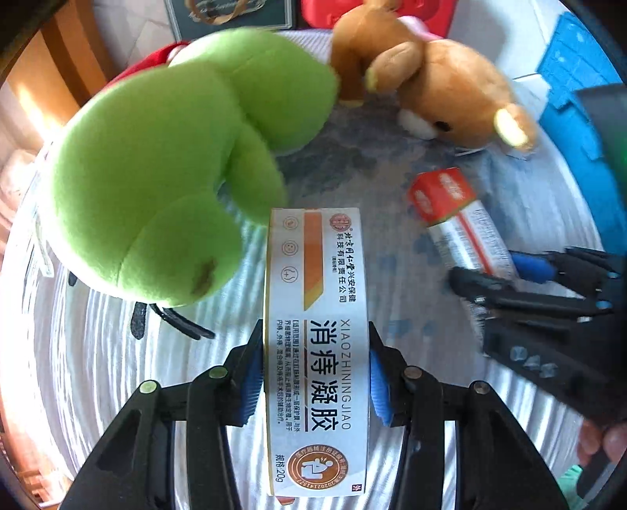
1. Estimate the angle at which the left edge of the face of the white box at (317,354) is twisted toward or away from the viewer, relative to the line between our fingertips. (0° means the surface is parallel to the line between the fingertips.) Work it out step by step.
Normal (right, down, forward): x=0.01, y=-0.36, z=-0.93
Line between the fingertips: x=1.00, y=0.01, z=0.01
Result: 0°
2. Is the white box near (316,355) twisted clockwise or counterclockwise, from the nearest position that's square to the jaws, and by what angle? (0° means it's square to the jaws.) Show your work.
Ends: upper (311,208); lower (320,497)
Axis, lower to upper (right, down, forward): x=-0.03, y=-0.93, z=0.37
Fingers: x=-0.01, y=-0.22, z=0.98
Result: Counterclockwise by 2°
